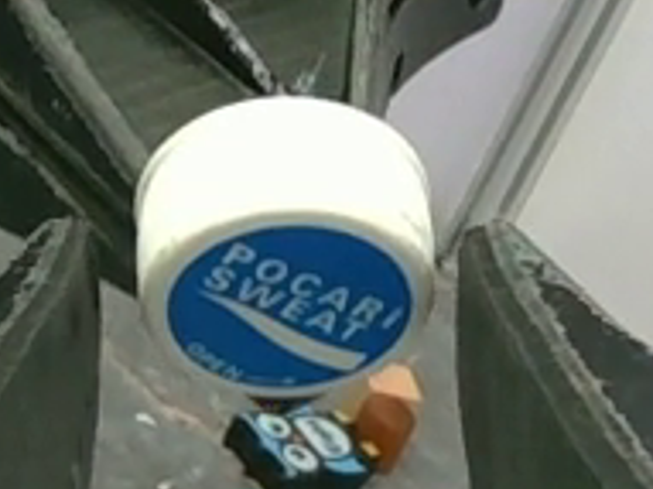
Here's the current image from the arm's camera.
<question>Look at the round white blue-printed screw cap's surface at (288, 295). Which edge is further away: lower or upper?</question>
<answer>The lower edge.</answer>
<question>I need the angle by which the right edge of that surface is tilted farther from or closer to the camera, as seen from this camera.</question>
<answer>Farther from the camera by 1°.</answer>
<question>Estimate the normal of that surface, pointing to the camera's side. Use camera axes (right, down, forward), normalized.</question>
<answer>(0.03, 0.74, -0.67)</answer>
